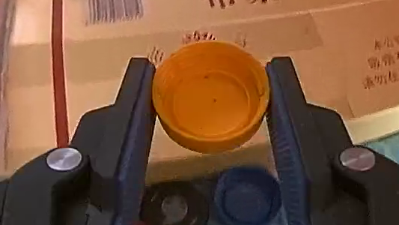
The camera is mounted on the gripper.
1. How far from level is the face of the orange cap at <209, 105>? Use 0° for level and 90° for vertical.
4°
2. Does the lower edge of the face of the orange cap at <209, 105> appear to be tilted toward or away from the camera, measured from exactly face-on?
toward
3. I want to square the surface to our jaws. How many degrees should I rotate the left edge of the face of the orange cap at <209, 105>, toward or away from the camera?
0°
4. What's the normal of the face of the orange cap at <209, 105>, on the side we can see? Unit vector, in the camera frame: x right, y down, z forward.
(-0.01, -0.49, -0.87)
